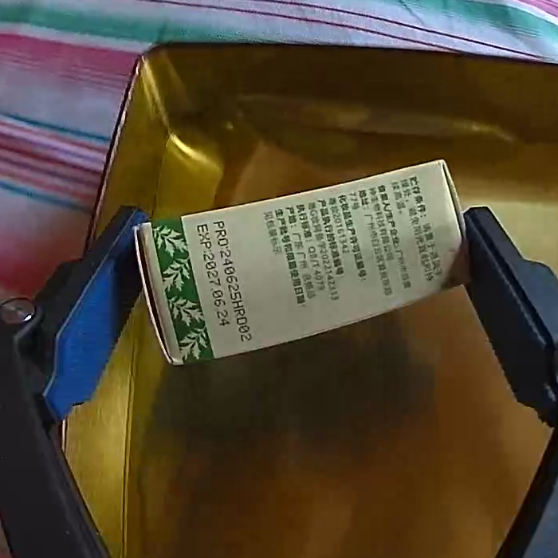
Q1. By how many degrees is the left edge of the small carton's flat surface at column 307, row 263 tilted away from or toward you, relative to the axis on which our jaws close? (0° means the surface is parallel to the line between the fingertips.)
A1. Toward by 4 degrees

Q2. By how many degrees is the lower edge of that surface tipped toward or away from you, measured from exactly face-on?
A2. Away by 2 degrees

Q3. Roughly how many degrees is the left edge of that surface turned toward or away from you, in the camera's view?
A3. Toward by 6 degrees

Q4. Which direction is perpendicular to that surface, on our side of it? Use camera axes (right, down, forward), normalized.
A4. (0.04, 0.07, -1.00)

